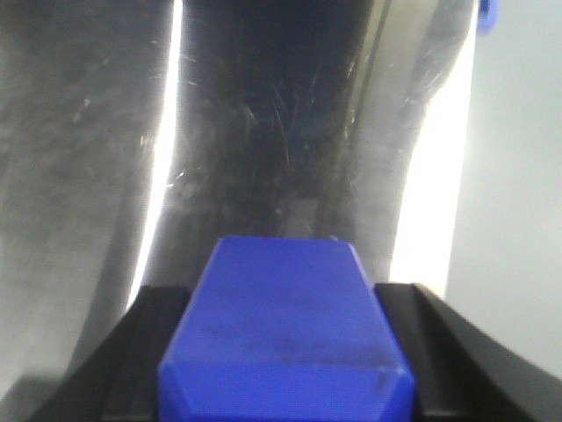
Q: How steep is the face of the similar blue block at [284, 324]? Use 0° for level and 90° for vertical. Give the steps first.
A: Normal (right, down, forward): x=0.01, y=-0.95, z=-0.32
Up: x=0.03, y=-0.18, z=-0.98
Result: 61°
